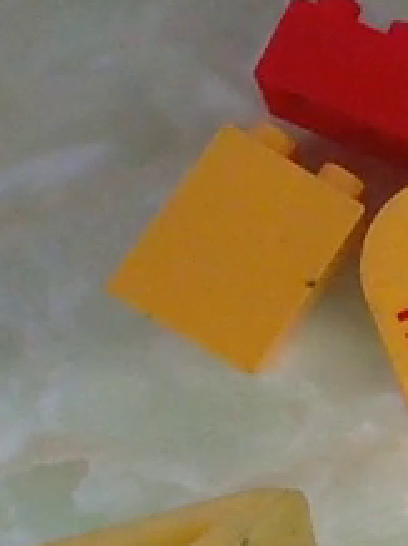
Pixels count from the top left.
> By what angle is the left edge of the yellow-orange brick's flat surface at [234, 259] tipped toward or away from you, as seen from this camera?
7° away.
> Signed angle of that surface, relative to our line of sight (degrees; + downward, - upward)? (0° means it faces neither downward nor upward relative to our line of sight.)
-5
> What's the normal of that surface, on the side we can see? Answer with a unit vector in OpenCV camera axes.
(-0.15, -0.08, -0.99)
